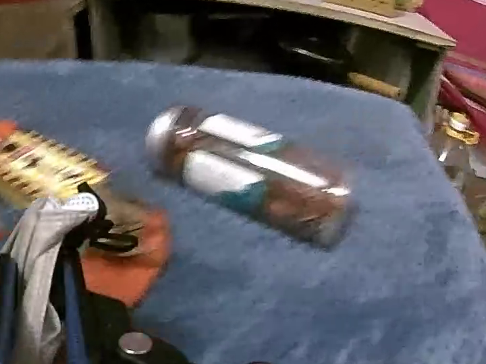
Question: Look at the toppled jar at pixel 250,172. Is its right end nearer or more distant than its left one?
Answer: nearer

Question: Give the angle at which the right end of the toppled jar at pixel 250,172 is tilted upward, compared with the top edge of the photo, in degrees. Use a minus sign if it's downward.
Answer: -25

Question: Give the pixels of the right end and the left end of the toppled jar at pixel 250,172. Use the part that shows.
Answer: 348,219 and 149,127

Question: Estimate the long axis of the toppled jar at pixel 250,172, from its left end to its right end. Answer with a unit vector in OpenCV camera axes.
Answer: (0.90, 0.41, -0.18)

